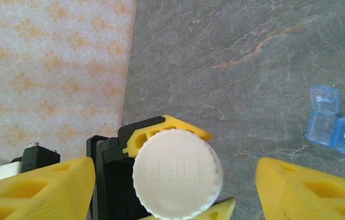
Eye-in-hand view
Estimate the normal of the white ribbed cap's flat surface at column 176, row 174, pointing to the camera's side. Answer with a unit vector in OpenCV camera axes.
[-0.15, -0.28, -0.95]
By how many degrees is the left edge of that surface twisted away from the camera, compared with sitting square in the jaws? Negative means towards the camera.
8
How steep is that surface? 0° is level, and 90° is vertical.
43 deg.
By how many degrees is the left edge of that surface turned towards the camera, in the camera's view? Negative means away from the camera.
-7
